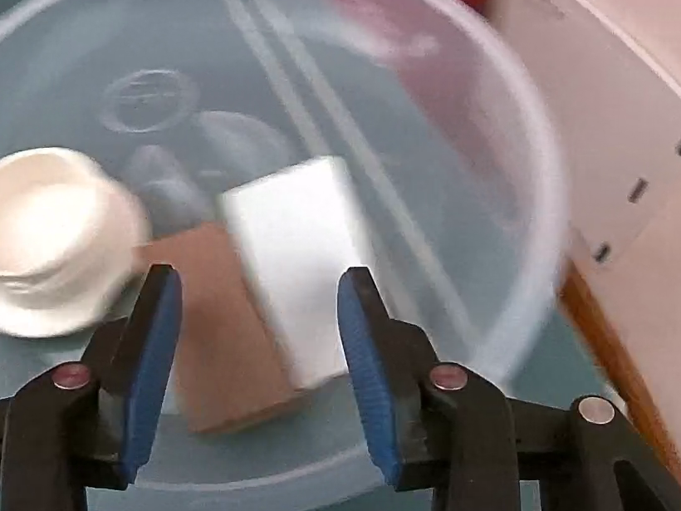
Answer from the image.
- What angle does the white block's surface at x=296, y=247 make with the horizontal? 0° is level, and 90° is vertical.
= 44°
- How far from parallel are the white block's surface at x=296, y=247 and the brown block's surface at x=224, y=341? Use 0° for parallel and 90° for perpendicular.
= 44°
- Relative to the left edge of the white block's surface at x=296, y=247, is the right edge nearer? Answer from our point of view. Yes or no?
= No
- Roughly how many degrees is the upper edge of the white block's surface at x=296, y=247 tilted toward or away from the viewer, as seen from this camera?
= 13° toward the viewer
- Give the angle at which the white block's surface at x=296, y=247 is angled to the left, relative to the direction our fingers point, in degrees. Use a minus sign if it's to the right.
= -8
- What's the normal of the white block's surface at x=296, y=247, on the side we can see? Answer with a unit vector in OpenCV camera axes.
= x=0.30, y=0.23, z=-0.93
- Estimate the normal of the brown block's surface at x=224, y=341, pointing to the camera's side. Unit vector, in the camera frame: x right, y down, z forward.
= x=0.08, y=-0.49, z=-0.87
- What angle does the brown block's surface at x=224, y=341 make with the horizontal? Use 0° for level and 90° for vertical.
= 1°
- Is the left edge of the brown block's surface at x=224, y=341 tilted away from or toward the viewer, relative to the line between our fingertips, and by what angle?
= 3° away from the viewer
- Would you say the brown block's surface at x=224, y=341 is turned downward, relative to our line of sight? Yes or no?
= No
